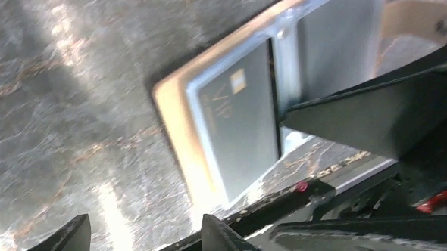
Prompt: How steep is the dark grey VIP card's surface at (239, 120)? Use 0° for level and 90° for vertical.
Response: 2 degrees

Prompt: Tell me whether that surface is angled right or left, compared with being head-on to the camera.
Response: Right

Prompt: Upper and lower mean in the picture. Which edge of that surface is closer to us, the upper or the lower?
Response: The upper edge

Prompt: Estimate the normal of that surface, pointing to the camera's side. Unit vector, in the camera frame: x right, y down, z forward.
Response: (0.63, 0.39, -0.67)

